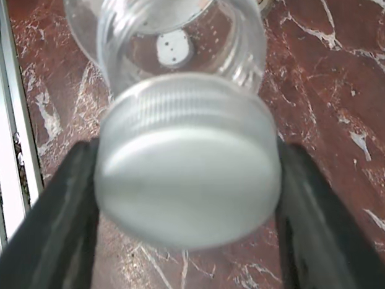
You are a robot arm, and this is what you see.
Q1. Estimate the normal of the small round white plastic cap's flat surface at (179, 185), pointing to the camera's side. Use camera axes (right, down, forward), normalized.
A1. x=0.03, y=0.65, z=-0.76

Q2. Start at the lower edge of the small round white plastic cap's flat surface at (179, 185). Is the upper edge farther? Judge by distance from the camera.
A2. Nope

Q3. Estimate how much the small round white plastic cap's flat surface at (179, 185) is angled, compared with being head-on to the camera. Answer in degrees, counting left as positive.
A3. -1

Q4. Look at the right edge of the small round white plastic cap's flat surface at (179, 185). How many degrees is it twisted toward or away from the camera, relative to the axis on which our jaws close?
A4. 2 degrees away

